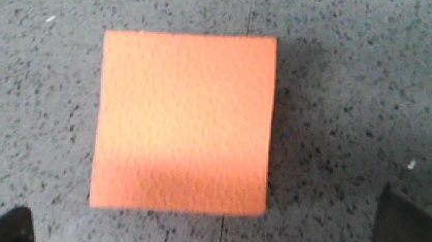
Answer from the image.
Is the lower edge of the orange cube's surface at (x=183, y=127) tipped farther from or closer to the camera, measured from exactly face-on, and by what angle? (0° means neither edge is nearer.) 9° closer
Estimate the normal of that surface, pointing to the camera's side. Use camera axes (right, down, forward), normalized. x=-0.03, y=-0.16, z=-0.99
